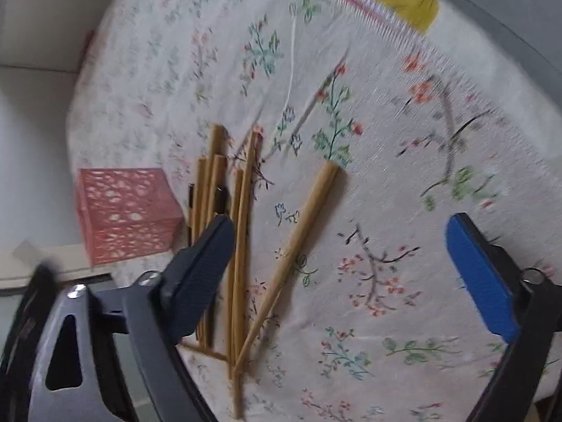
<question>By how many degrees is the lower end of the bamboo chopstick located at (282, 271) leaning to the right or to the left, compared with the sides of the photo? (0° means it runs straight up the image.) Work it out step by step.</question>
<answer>Ends: lower (232, 376); upper (333, 162)
Result: 25 degrees left</answer>
